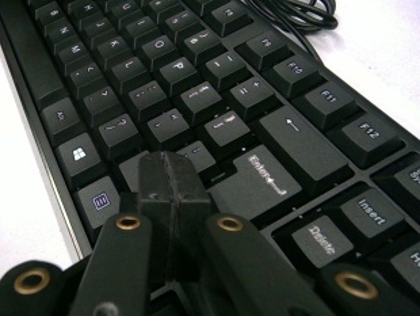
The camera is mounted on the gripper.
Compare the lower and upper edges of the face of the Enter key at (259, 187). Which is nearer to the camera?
Lower
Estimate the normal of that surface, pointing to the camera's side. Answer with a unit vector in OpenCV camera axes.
(0.05, -0.46, -0.89)
